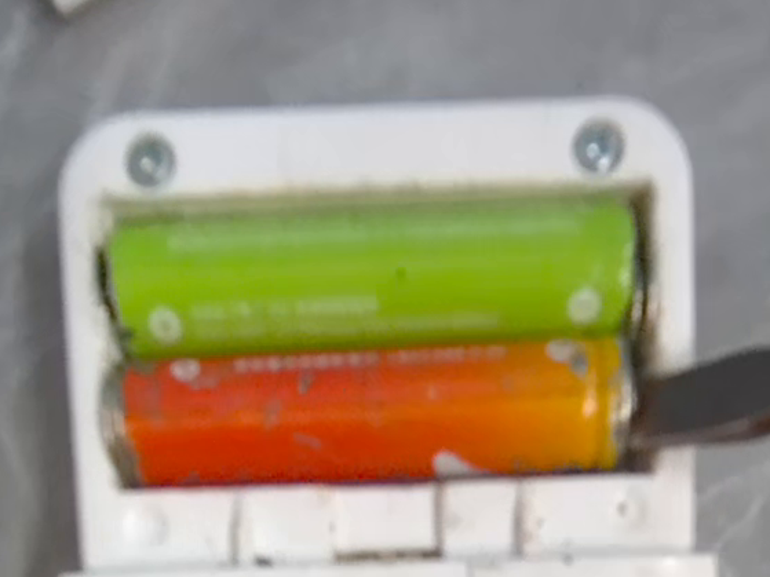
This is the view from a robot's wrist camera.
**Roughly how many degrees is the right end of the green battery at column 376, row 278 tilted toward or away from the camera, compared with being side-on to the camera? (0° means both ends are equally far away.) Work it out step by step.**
Ends: right column 641, row 263; left column 107, row 292
Axis, left to right (right, down, forward): [1.00, -0.05, 0.00]
Result: 1 degree toward the camera.

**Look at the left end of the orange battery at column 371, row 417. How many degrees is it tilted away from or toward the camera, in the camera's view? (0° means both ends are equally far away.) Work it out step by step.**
Ends: left column 107, row 435; right column 630, row 398
Axis, right to left (right, down, forward): [-1.00, 0.07, 0.01]
Result: 2 degrees away from the camera.

